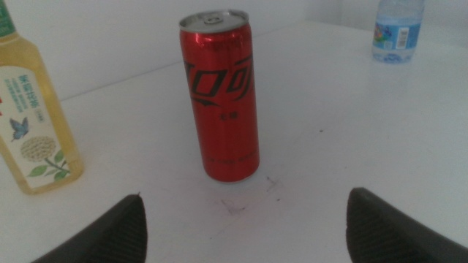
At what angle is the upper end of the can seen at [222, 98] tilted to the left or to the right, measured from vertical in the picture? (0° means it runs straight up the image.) to the left by 6 degrees
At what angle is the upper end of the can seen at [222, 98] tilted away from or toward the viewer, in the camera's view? toward the viewer by 34 degrees
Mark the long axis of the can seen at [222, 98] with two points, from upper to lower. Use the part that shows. [213, 10] and [231, 181]
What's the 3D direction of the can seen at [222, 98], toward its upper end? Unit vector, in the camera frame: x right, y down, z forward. x=-0.07, y=-0.79, z=-0.61
